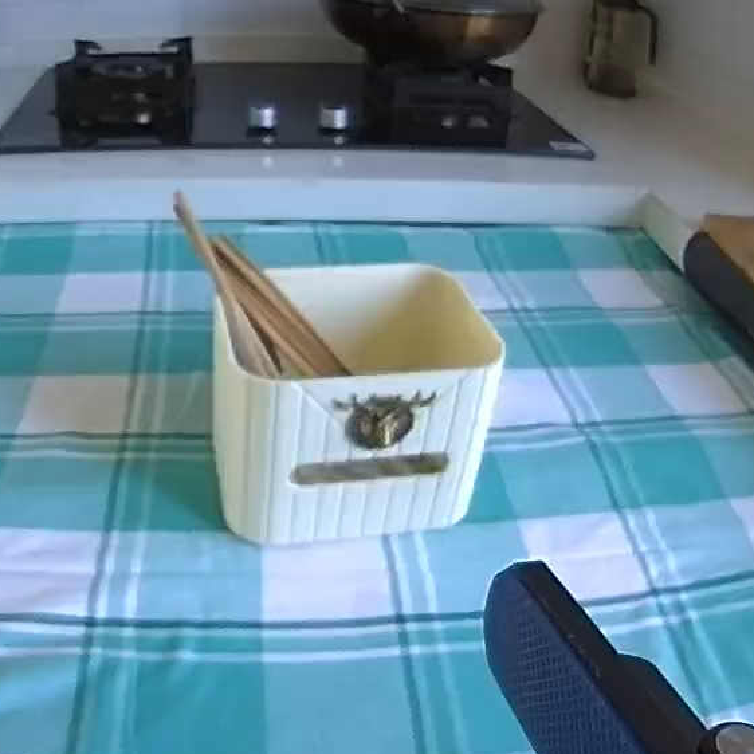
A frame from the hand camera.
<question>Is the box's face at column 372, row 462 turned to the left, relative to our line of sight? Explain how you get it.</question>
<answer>Normal (right, down, forward): [0.26, 0.58, -0.77]
Result: no</answer>
